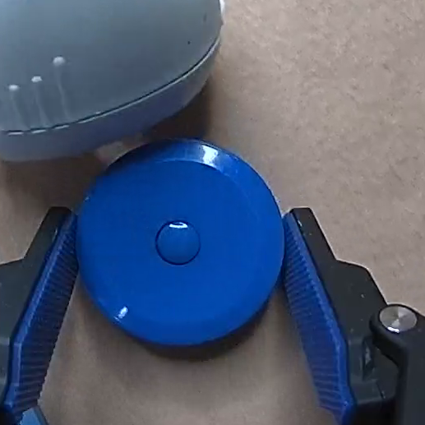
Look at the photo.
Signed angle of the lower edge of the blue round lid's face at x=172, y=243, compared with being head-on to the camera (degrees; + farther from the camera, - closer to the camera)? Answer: 6
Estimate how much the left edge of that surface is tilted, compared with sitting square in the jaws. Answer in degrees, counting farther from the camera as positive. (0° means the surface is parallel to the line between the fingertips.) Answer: 6
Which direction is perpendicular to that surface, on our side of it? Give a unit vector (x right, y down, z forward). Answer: x=-0.04, y=0.05, z=-1.00
